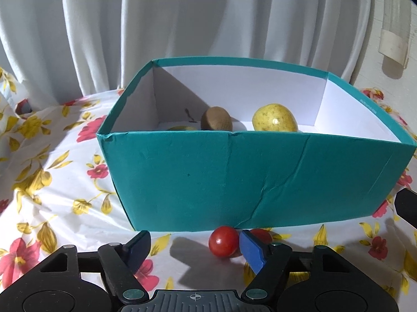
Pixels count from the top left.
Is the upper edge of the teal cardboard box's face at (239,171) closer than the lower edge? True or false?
true
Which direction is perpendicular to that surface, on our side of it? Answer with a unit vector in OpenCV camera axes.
x=0.06, y=0.63, z=-0.77
